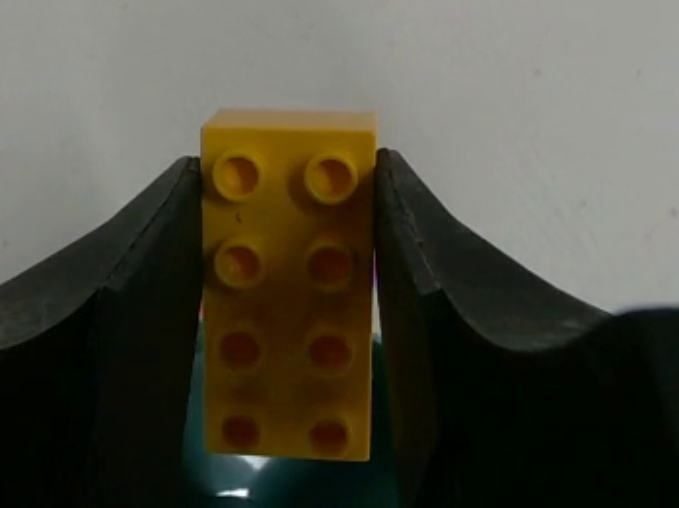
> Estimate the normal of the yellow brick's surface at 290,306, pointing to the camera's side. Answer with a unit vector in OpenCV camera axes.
x=0.00, y=0.27, z=-0.96
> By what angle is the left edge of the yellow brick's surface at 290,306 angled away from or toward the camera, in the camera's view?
Away by 3 degrees
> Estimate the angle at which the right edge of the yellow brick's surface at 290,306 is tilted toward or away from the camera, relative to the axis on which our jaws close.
Toward by 1 degree
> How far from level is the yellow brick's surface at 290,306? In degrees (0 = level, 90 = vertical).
33 degrees
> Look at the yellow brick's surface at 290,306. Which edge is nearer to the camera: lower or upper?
Upper
